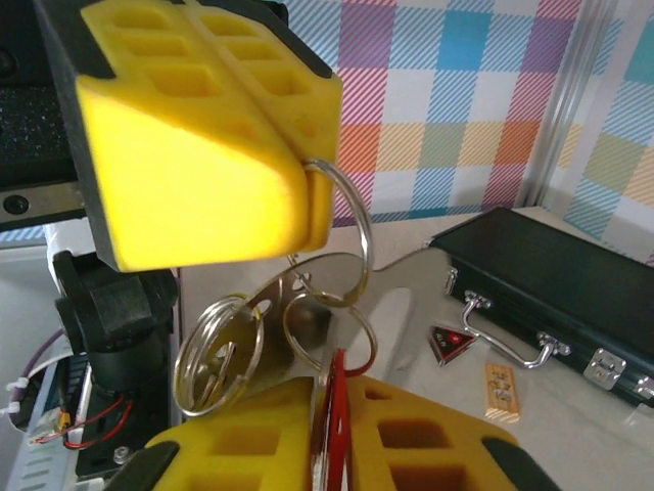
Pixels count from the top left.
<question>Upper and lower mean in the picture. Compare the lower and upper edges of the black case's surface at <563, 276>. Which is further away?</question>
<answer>the upper edge</answer>
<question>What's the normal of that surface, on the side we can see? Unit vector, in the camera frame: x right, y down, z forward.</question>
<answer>(0.05, -0.85, -0.52)</answer>
